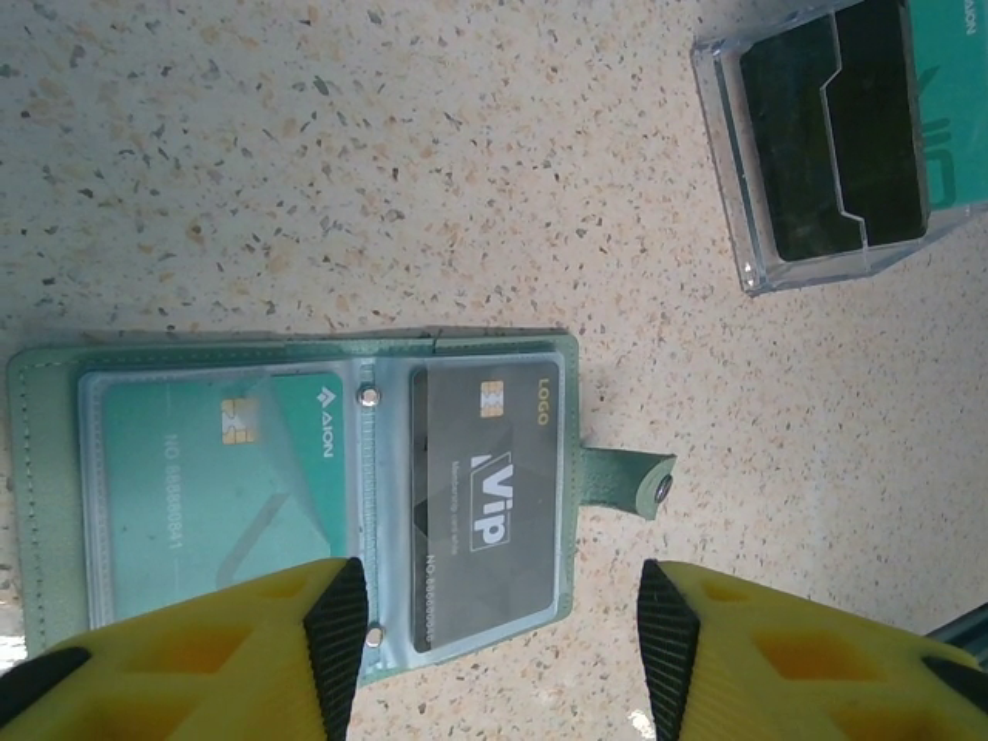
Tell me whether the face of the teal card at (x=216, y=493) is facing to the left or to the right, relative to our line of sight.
to the right
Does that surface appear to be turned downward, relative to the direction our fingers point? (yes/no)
no
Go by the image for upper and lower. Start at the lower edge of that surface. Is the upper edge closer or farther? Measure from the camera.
closer
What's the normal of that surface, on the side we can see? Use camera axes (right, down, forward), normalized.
(0.56, 0.07, -0.82)
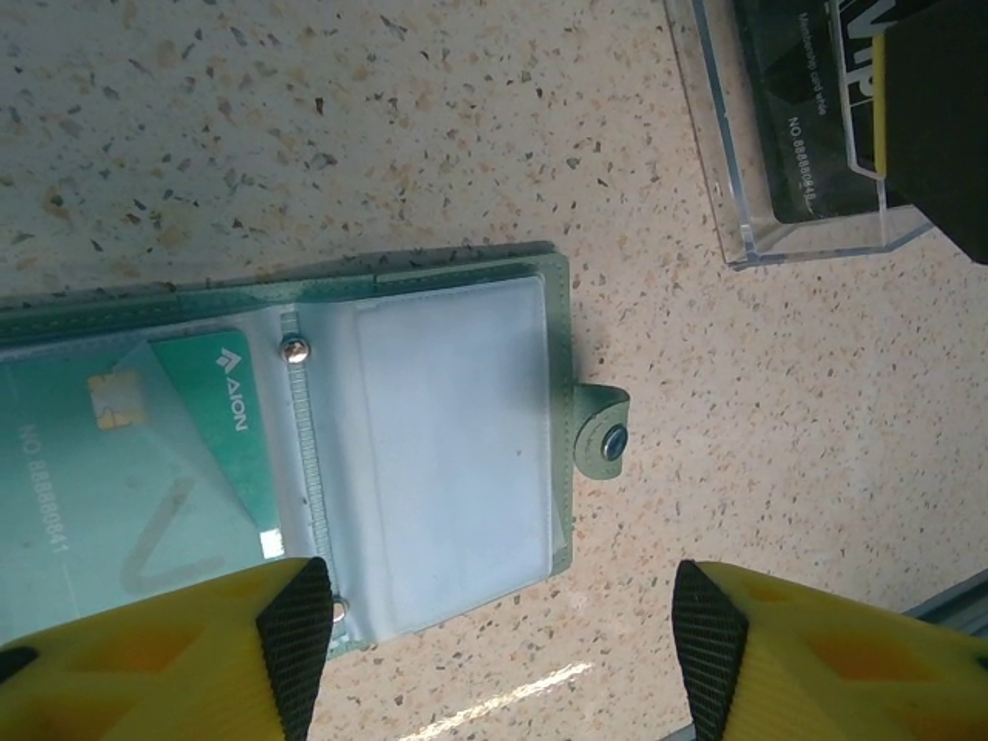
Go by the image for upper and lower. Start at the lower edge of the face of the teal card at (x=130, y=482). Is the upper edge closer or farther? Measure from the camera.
closer
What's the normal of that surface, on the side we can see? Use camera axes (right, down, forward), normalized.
(0.51, 0.20, -0.84)
